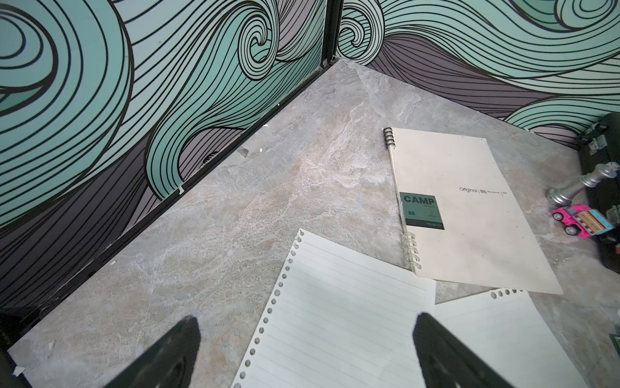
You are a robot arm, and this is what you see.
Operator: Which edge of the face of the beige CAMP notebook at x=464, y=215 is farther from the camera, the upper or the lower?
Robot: Upper.
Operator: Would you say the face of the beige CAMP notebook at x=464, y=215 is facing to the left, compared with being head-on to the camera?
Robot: No.
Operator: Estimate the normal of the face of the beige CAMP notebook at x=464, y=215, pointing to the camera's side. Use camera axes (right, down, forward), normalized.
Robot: (0.07, -0.56, -0.82)
